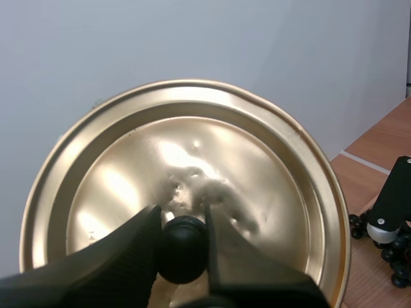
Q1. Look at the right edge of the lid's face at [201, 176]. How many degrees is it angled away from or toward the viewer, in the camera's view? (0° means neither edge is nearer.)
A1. toward by 5 degrees

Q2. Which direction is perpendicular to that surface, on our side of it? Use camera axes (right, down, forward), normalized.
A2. x=-0.08, y=-0.10, z=-0.99

